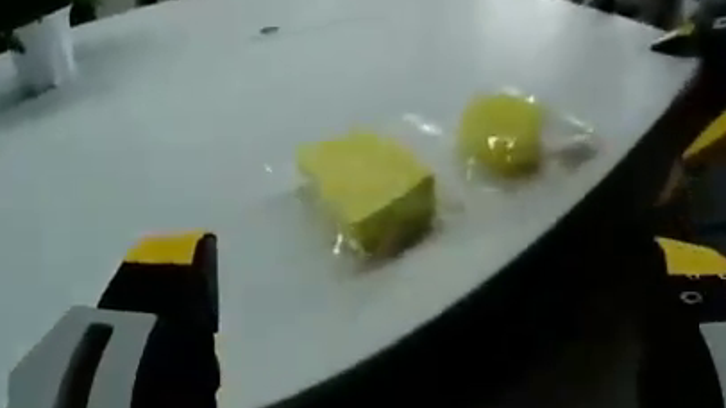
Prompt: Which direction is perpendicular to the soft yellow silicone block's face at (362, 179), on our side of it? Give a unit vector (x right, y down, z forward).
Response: (-0.05, -0.69, -0.72)

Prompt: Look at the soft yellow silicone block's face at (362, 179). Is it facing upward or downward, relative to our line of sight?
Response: upward

